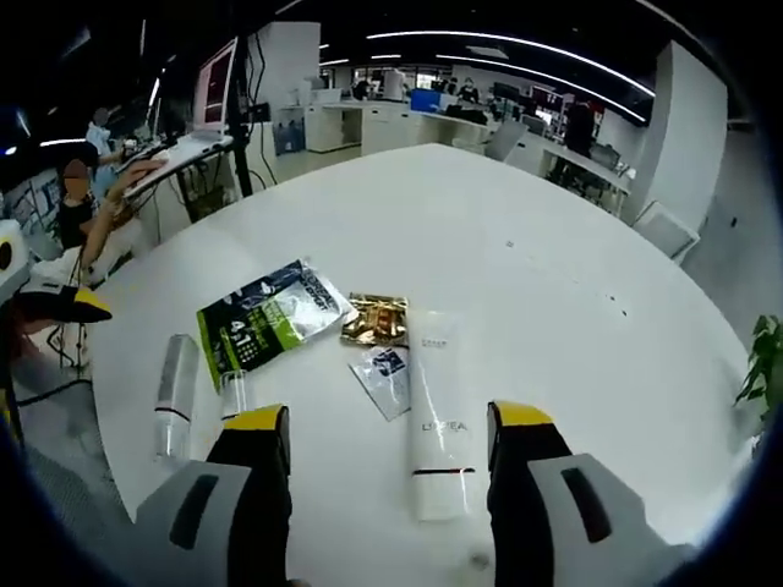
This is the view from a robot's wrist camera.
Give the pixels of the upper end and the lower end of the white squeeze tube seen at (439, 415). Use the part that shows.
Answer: (428, 308) and (445, 519)
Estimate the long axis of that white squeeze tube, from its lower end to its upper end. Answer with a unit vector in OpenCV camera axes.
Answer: [0.03, -0.60, 0.80]
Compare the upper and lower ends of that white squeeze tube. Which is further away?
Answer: upper
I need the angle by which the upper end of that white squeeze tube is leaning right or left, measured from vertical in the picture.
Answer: left by 5°
